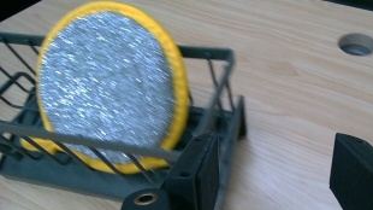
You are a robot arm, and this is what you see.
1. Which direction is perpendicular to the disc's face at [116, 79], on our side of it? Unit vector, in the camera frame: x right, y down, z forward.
x=-0.43, y=-0.09, z=-0.90
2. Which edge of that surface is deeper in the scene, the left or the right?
left
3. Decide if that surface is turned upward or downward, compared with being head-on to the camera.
up
